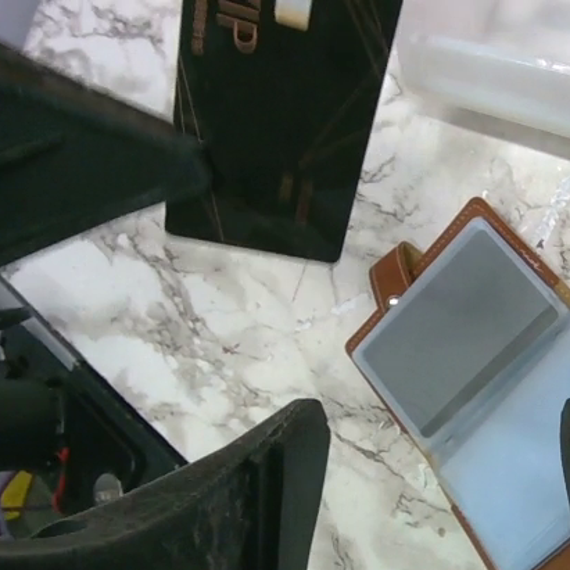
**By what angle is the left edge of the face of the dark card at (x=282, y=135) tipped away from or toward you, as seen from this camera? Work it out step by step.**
Normal (right, down, forward): x=0.01, y=0.46, z=-0.89
Result: 0 degrees

